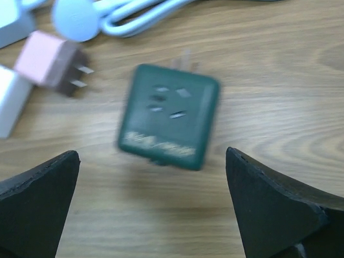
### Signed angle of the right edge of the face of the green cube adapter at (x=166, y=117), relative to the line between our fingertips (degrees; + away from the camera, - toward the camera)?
-8

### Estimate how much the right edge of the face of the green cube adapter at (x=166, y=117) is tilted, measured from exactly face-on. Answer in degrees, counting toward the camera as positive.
7

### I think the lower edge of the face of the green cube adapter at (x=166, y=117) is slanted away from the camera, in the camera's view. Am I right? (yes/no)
no

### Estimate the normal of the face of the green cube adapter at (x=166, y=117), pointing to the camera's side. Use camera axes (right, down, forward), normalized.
x=-0.10, y=-0.12, z=-0.99

